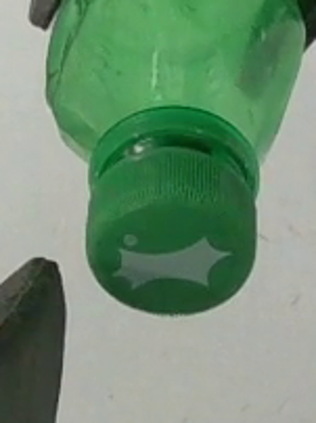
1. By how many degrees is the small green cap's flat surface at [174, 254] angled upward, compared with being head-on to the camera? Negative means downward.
-38
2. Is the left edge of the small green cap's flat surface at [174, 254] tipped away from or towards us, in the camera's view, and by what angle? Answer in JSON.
{"direction": "towards", "degrees": 4}
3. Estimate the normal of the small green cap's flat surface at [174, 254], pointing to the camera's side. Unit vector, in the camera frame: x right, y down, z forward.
x=0.05, y=0.58, z=-0.81
